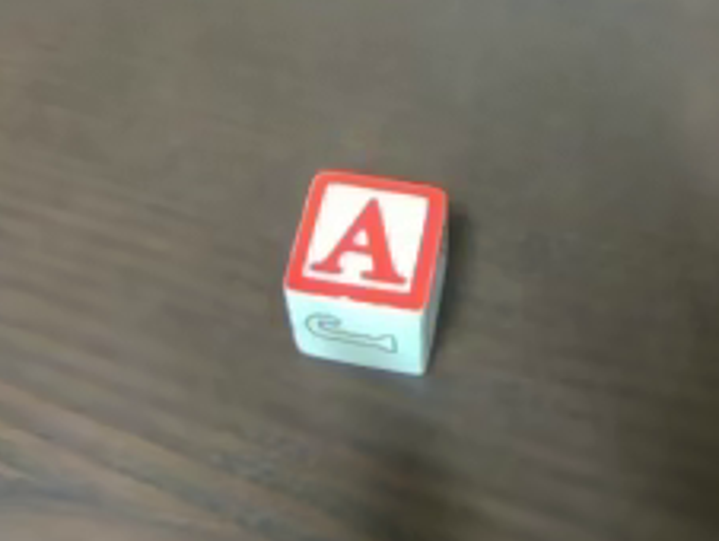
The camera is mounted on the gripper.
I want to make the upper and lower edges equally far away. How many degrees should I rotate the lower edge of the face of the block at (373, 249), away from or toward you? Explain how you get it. Normal (right, down, forward): x=-0.10, y=-0.47, z=-0.88
Result: turn it away from me by 29 degrees
